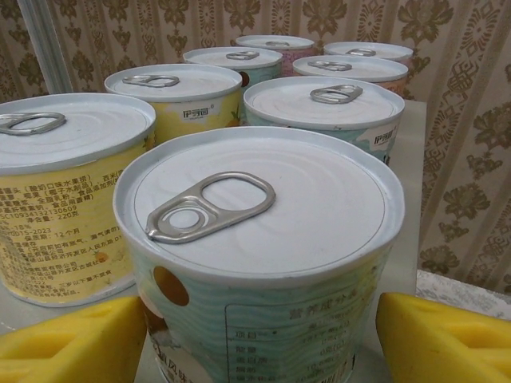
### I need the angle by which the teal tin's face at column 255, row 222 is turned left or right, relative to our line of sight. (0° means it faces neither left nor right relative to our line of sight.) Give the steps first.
Normal (right, down, forward): (0.00, -0.84, -0.54)
Result: 0 deg

